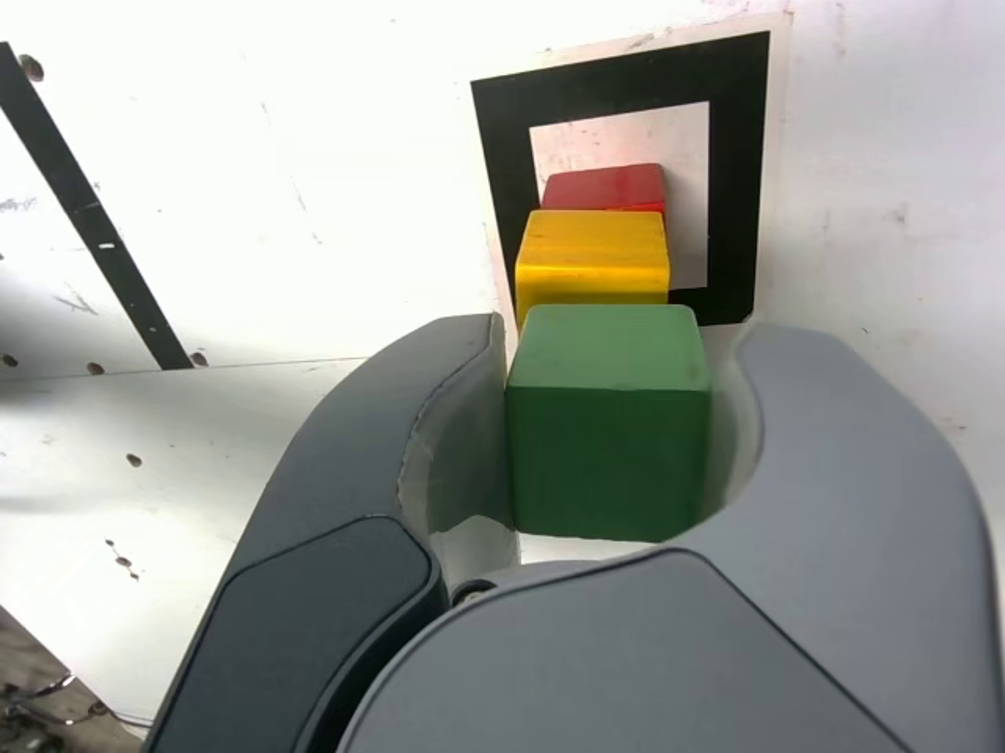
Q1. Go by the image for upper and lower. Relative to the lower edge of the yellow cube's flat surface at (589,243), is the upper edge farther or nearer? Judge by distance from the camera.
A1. farther

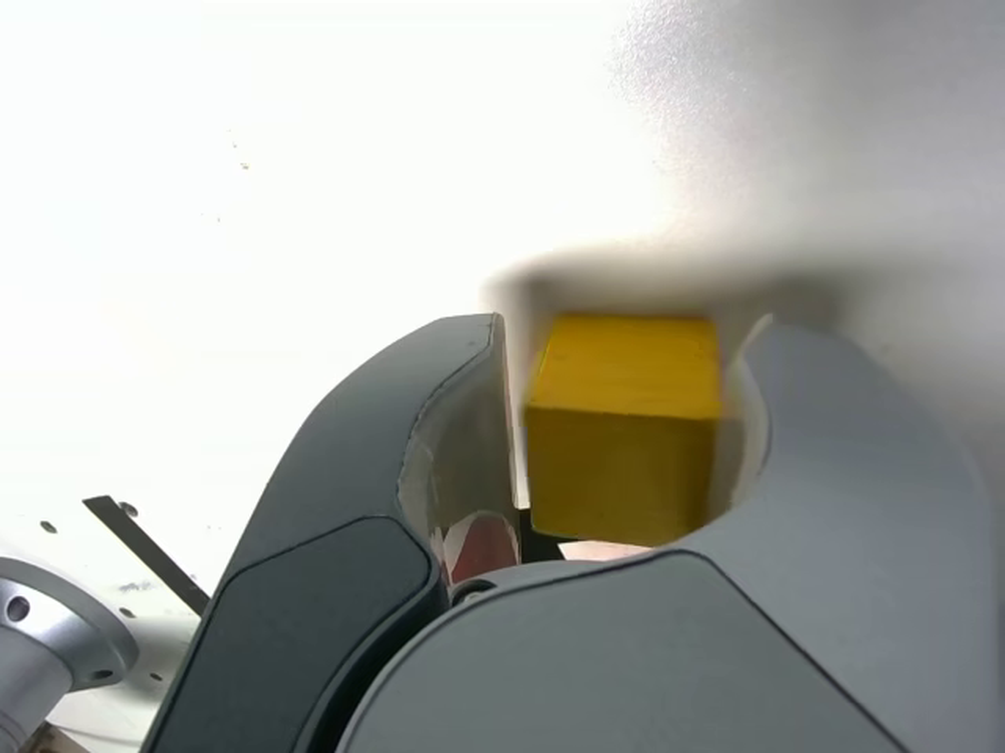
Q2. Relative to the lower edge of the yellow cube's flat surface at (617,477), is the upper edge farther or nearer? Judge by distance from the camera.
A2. nearer

